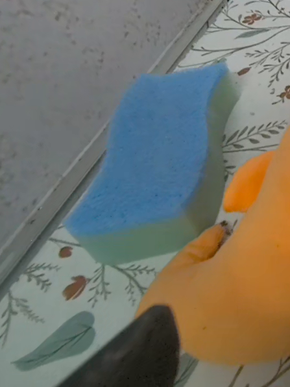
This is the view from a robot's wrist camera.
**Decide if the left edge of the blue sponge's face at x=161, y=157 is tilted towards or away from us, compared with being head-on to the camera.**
Away.

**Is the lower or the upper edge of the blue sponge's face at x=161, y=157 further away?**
Upper.

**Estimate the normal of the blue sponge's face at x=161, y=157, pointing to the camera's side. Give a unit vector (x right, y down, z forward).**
x=-0.42, y=-0.62, z=-0.67

